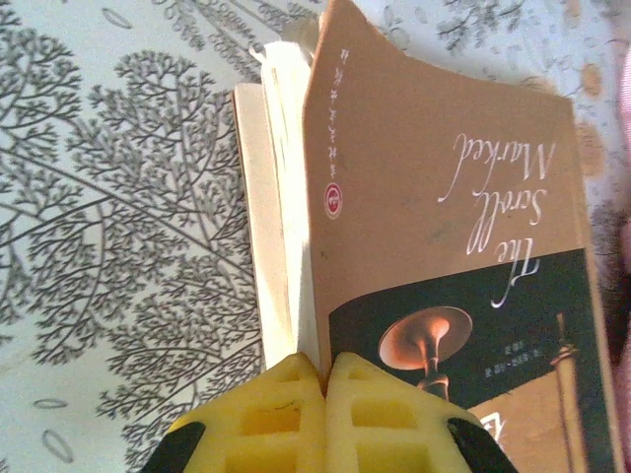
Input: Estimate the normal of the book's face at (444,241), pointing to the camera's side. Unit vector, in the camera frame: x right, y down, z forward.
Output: x=0.51, y=-0.05, z=-0.86
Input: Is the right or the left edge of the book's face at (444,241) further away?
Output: Right.
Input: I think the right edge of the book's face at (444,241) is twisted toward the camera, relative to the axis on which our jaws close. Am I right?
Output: No.
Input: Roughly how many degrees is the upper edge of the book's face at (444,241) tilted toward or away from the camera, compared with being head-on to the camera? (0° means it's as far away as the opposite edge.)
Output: Away by 4°.
